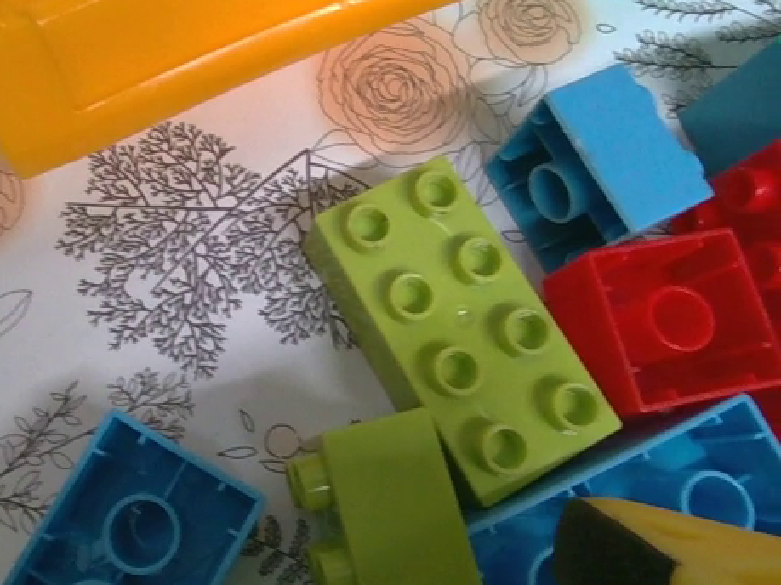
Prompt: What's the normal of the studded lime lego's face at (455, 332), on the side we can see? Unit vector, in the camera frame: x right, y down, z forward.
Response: x=0.20, y=-0.26, z=-0.94

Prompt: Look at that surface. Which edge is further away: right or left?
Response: the right edge

